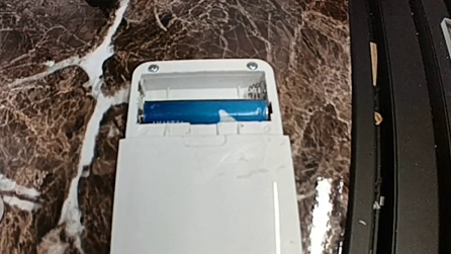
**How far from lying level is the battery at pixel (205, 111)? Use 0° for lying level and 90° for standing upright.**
2 degrees.

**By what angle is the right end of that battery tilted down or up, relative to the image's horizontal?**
1 degree up.

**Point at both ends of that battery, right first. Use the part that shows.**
(267, 110) and (142, 113)

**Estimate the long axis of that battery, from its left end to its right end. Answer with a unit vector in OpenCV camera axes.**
(1.00, -0.01, 0.01)

